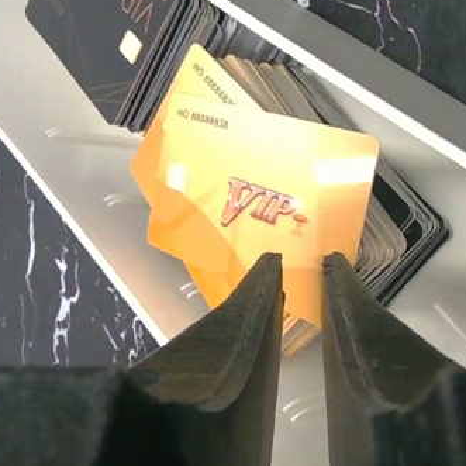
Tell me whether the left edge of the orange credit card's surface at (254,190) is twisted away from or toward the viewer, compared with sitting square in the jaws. Away from the viewer.
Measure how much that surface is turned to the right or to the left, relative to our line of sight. To the left by 41 degrees.
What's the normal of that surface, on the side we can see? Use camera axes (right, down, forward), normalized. x=-0.69, y=0.03, z=-0.73
